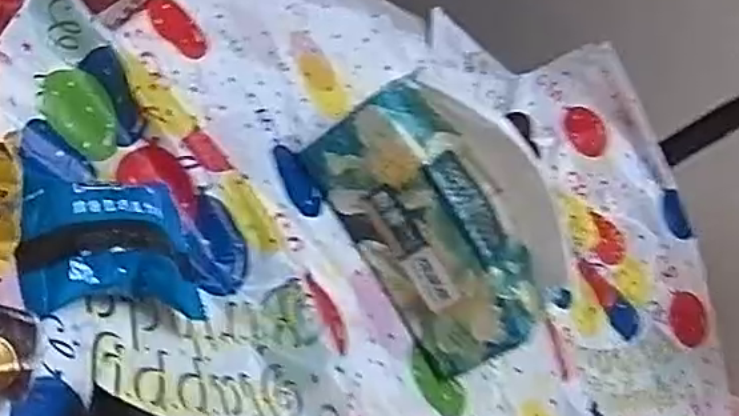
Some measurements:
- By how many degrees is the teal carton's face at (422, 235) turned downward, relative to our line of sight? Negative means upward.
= 20
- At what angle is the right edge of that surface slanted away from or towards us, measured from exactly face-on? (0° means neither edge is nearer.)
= 21° towards
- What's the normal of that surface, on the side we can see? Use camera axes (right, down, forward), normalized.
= [-0.38, 0.31, -0.87]
